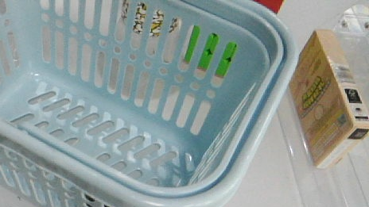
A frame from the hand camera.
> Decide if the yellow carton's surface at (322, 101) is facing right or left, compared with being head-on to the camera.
Left.
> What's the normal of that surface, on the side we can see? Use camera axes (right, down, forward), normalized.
[-0.97, -0.06, -0.25]
